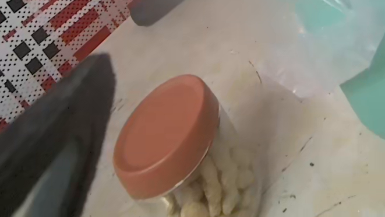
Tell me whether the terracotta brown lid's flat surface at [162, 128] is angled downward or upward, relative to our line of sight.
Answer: Up.
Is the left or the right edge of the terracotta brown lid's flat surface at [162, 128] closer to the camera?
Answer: Right.
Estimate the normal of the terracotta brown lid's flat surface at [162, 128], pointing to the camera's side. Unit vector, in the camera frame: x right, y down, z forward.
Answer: [-0.51, -0.60, -0.62]
